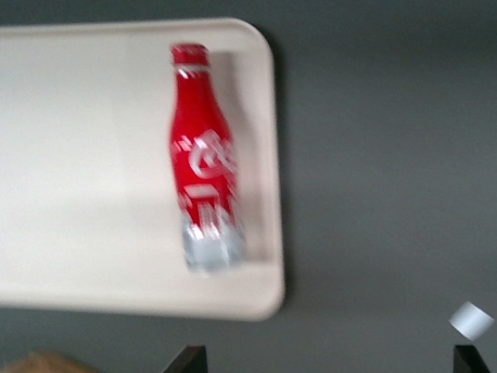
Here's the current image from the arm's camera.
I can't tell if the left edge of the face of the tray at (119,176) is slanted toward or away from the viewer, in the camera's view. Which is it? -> Away.
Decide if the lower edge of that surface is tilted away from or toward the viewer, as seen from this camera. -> Away.
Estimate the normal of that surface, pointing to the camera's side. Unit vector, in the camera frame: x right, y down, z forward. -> (-0.35, 0.14, -0.93)
